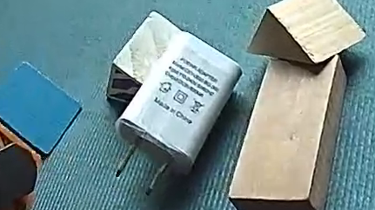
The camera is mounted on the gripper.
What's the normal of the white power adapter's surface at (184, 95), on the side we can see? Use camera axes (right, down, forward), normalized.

[0.19, -0.36, -0.91]

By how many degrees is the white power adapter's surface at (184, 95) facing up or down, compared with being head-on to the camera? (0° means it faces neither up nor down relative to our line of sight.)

23° up

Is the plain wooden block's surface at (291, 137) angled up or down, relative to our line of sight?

Up

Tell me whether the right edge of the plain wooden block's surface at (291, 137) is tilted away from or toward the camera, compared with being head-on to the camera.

Toward the camera

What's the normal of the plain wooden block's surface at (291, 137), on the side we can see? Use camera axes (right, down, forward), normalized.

[-0.43, -0.62, -0.66]

